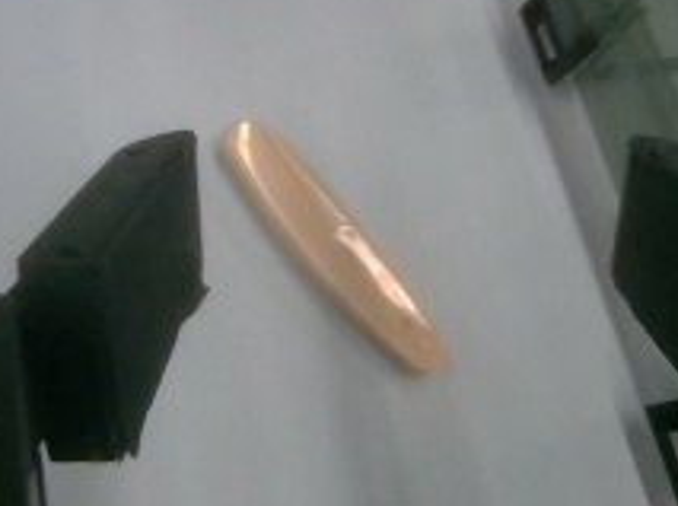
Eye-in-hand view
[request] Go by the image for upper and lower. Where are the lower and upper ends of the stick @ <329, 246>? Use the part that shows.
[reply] <434, 370> and <229, 127>
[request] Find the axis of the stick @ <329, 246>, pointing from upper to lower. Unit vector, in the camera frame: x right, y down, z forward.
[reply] [0.64, 0.75, -0.17]
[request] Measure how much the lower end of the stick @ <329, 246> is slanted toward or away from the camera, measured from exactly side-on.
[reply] toward the camera by 11 degrees
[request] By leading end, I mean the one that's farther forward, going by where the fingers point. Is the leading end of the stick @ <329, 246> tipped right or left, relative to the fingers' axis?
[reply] left
